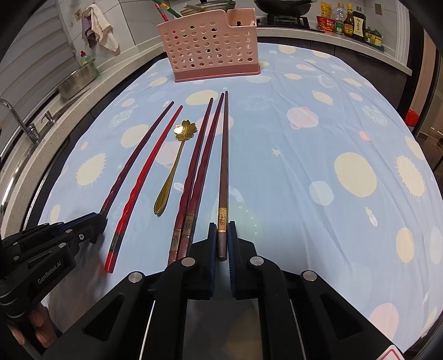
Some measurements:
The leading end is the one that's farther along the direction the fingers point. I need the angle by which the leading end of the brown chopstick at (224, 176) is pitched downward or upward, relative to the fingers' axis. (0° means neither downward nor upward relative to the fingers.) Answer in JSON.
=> {"direction": "up", "degrees": 42}
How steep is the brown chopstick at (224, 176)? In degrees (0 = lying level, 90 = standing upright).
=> 1°.
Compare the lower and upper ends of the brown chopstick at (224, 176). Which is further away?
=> The upper end.
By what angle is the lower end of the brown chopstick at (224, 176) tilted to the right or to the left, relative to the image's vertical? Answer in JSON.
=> {"direction": "left", "degrees": 2}
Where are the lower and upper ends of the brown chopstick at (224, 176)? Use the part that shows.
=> (221, 261) and (226, 91)
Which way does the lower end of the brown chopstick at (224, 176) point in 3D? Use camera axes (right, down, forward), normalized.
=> x=-0.03, y=0.82, z=-0.58
